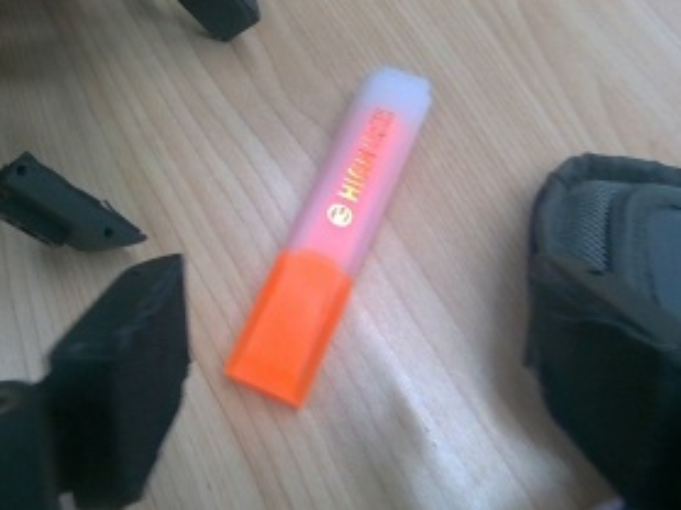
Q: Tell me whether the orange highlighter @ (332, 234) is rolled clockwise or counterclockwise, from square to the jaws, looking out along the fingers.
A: CW
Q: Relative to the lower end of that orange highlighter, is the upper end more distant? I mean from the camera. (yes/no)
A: yes
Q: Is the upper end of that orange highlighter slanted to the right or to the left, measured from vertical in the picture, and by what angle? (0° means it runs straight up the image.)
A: right by 24°
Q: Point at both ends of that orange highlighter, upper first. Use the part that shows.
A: (404, 70) and (263, 392)
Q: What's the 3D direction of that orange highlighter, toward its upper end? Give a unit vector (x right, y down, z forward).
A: x=0.35, y=-0.84, z=0.41
